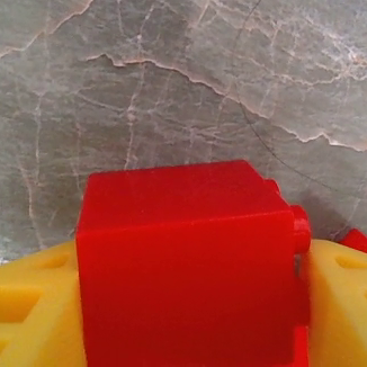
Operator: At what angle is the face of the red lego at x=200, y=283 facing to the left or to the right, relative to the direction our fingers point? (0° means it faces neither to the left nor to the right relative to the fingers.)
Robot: right by 10 deg
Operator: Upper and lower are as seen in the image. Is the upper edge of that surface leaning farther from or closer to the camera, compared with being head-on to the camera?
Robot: closer
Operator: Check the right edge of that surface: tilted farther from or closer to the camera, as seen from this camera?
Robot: farther
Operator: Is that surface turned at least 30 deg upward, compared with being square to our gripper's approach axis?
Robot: no
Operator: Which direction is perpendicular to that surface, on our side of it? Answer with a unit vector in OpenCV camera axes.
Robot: [0.12, 0.29, -0.95]
